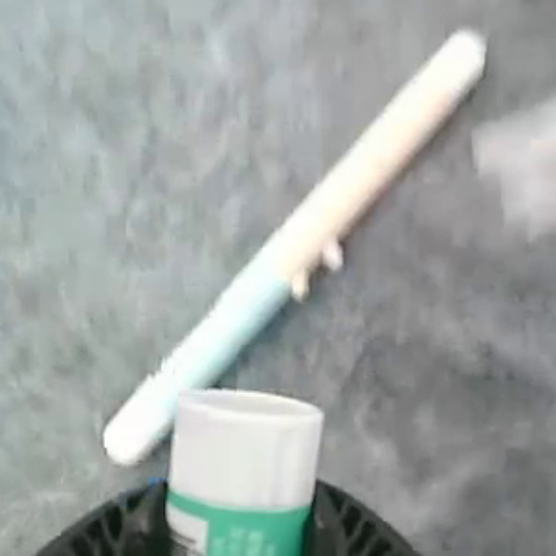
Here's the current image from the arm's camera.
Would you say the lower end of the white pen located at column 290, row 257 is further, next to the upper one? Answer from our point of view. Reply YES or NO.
NO

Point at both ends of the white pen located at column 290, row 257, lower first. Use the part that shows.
column 110, row 458 and column 485, row 39

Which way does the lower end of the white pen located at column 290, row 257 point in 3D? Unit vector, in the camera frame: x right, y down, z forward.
x=-0.65, y=0.72, z=-0.24

